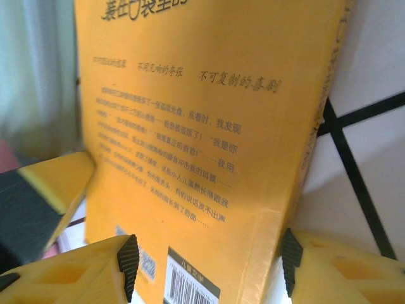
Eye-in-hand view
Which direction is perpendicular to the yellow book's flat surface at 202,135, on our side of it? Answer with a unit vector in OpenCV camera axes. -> [-0.65, 0.15, -0.74]
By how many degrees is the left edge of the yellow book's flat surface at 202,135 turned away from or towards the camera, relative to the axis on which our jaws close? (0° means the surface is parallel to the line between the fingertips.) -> 40° away from the camera
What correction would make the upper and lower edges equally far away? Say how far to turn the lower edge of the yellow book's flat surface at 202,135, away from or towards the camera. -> Turn it 7° towards the camera
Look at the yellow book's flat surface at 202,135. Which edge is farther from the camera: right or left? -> The left edge
